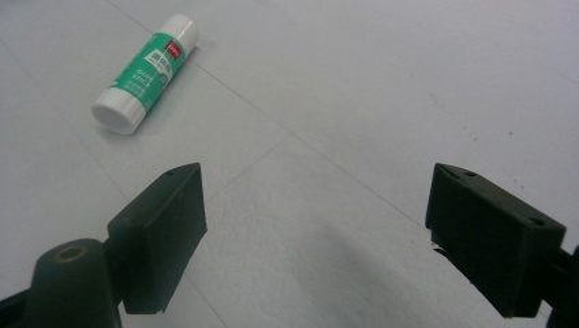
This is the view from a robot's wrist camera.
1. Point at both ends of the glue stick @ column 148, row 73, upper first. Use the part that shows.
column 190, row 19 and column 106, row 127
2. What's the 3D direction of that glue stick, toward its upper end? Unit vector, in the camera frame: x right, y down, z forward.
x=0.25, y=-0.81, z=0.53
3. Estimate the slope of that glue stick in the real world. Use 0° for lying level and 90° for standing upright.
0°
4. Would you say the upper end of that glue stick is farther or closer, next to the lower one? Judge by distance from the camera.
Farther
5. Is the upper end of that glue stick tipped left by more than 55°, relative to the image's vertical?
No
